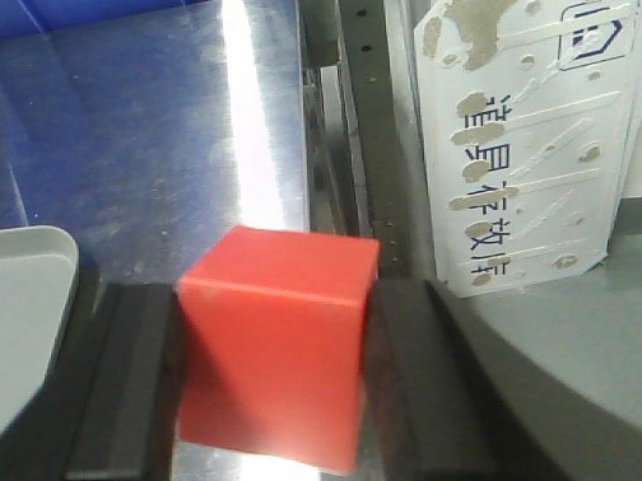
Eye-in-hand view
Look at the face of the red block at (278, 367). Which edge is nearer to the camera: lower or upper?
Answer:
the upper edge
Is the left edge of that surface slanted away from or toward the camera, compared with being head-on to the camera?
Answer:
away from the camera
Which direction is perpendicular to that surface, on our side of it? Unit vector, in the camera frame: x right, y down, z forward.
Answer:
x=-0.12, y=0.47, z=-0.87
